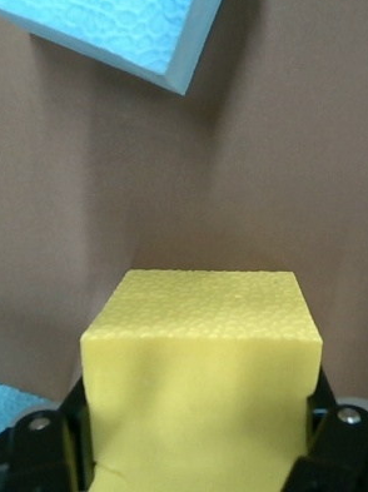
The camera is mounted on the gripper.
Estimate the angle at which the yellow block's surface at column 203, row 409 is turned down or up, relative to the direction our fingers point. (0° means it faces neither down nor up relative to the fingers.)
5° down
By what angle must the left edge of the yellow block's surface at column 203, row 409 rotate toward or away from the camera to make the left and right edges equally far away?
turn it 1° toward the camera
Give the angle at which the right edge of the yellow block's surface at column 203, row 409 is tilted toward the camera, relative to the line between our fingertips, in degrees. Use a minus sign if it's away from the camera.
-2
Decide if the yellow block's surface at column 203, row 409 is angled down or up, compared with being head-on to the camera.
down
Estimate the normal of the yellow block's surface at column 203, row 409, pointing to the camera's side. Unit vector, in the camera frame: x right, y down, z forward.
[-0.06, 0.30, -0.95]
